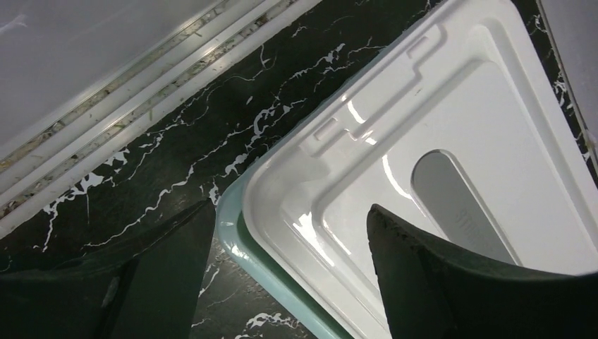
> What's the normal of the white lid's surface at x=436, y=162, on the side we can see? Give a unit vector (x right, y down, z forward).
x=0.24, y=0.17, z=-0.96
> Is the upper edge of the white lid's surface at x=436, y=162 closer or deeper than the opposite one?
closer
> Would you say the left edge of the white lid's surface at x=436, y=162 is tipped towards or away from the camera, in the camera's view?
towards
